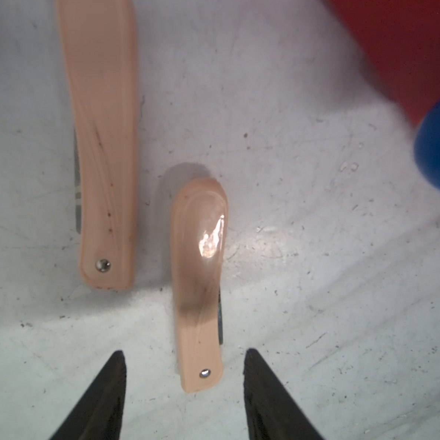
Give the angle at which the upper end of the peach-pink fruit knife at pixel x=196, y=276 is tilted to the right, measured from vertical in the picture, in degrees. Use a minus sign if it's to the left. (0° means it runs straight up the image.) -2
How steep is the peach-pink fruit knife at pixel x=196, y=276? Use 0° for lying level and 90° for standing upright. 1°
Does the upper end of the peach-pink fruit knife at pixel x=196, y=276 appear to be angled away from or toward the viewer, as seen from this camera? toward
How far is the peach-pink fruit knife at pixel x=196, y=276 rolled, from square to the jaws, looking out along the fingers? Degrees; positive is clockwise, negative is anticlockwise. -3
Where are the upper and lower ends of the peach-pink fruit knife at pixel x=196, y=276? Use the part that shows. x=194, y=177 and x=200, y=393
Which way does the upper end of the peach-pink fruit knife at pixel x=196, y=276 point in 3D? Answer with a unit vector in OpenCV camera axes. x=0.01, y=-0.92, z=-0.39
